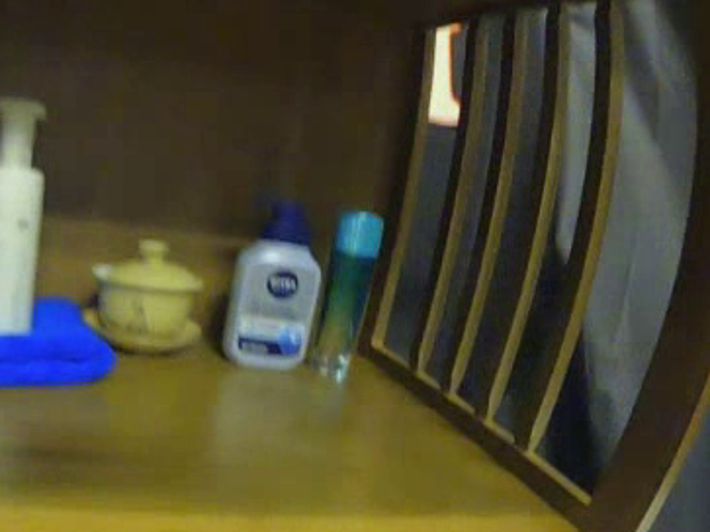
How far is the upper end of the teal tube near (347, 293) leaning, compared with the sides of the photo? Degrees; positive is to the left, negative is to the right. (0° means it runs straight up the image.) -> -13
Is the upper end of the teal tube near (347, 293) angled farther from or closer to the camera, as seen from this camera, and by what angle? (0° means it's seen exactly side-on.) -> Closer to the camera by 14 degrees
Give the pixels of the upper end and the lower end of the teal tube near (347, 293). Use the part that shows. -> (365, 210) and (327, 375)
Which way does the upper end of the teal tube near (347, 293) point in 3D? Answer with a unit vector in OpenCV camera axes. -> (0.20, -0.96, -0.19)
